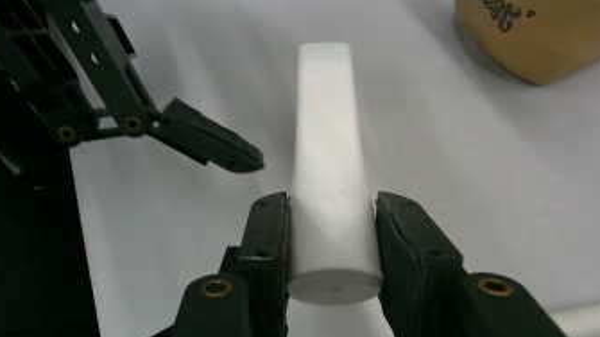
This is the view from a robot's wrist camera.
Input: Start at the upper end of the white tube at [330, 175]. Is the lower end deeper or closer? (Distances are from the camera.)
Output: closer
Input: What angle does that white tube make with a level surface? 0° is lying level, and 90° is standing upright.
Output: 9°
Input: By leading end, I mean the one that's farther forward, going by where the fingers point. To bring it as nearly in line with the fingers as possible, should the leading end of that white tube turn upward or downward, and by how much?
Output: turn it down by 40°
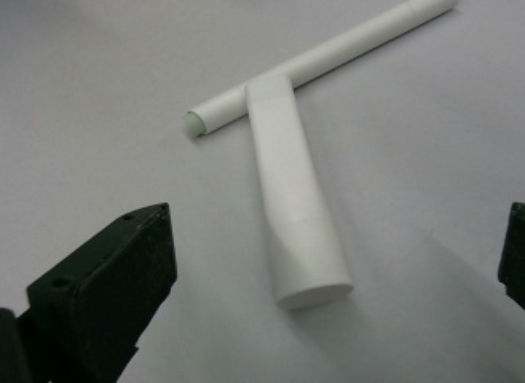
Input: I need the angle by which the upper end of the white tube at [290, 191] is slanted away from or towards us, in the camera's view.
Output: away by 33°
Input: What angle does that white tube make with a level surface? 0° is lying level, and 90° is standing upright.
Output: 2°
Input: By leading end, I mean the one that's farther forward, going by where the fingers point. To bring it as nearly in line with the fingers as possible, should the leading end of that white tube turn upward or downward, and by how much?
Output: turn it down by 42°
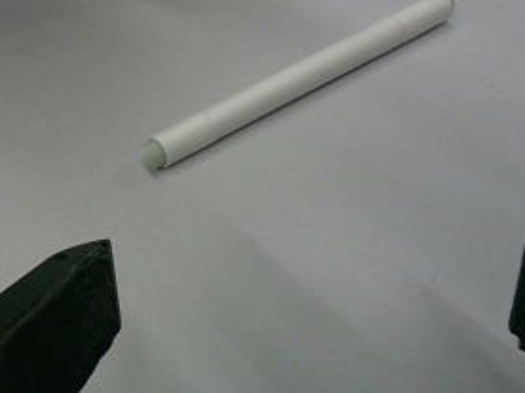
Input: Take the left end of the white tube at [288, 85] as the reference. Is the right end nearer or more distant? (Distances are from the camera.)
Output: more distant
